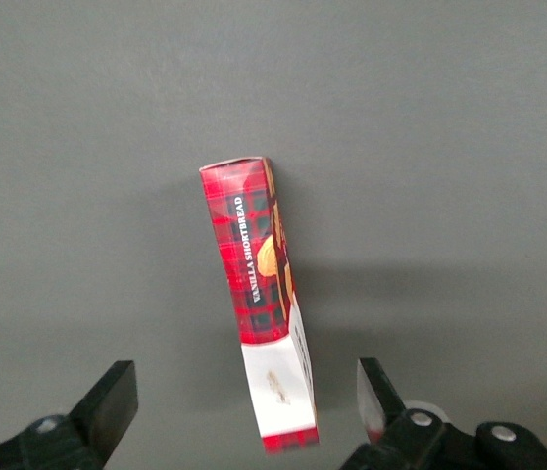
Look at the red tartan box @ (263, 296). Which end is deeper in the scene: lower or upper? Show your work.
Ends: upper (235, 159); lower (294, 448)
Axis, lower to upper (right, down, forward): [-0.18, -0.96, -0.20]
Result: lower
